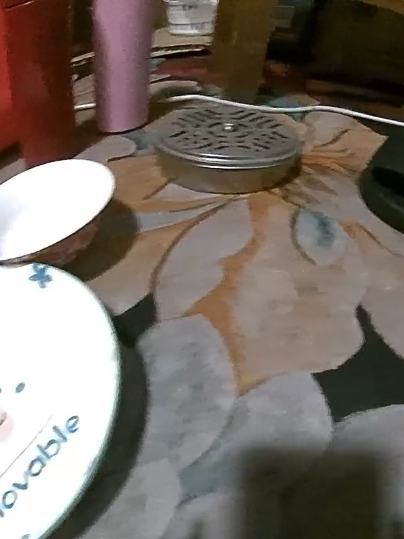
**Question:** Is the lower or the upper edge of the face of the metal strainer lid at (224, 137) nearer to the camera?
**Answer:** the lower edge

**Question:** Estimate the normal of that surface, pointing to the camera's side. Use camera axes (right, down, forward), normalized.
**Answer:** [0.02, -0.72, -0.69]

